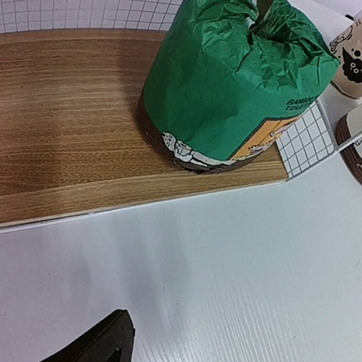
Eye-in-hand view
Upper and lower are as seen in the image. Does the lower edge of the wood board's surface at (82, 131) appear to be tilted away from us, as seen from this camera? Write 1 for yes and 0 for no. 0
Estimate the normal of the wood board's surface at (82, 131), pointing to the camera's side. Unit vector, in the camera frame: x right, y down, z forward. [0.29, -0.36, -0.89]
